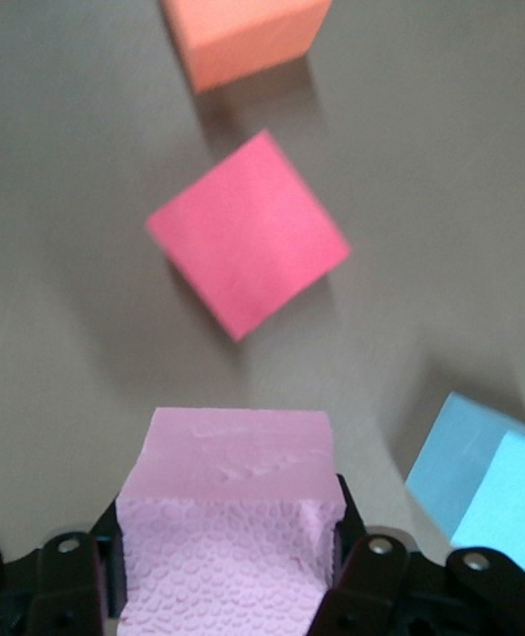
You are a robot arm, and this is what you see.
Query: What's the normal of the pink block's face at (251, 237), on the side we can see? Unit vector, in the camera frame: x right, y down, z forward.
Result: [0.09, 0.13, -0.99]
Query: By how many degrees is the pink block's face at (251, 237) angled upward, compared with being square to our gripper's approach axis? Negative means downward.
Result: -3
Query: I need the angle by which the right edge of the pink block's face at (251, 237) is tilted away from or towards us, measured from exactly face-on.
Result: away from us by 4 deg
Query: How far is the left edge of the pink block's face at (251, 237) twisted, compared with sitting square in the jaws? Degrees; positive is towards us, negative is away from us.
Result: 6
